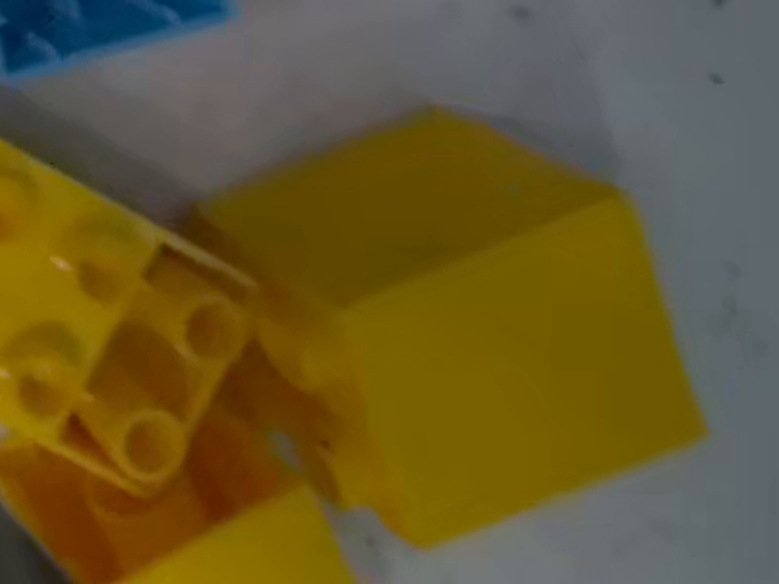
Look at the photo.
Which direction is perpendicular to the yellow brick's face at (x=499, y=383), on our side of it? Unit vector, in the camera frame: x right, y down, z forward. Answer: (0.56, 0.37, -0.74)
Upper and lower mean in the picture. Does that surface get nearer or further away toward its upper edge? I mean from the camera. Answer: Nearer.
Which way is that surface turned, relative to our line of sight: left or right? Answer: Right.
